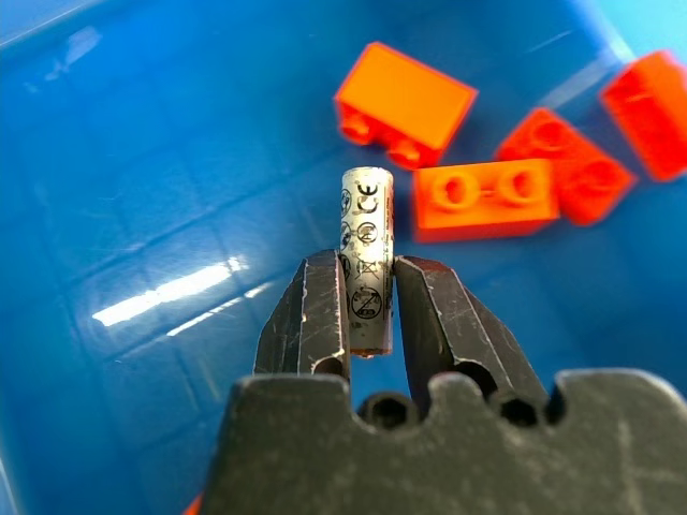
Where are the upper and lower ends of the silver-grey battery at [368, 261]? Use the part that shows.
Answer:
[366, 166] and [370, 356]
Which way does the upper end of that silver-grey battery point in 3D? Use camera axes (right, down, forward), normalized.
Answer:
(-0.01, -0.97, 0.23)
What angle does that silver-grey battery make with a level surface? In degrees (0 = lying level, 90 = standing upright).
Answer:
2 degrees
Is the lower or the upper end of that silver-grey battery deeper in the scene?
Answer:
the upper end
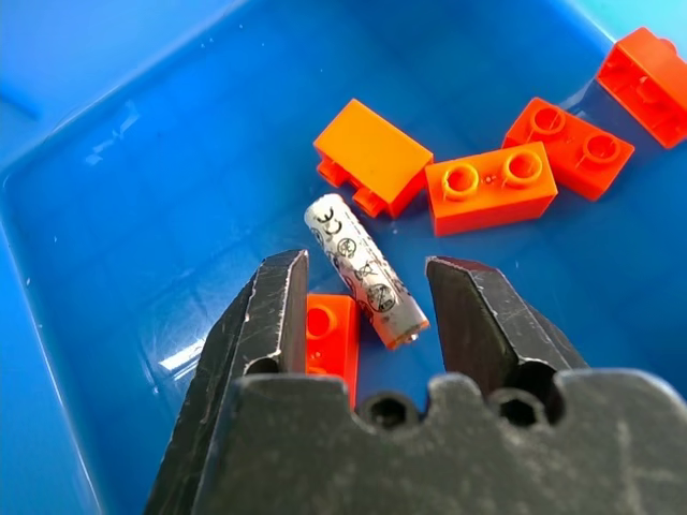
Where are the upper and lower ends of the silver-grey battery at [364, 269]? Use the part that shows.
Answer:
[318, 199] and [411, 341]
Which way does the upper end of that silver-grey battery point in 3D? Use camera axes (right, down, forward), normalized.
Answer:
(-0.51, -0.80, 0.32)
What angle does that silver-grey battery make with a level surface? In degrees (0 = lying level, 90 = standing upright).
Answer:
1 degree
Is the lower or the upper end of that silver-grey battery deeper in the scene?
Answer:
the upper end
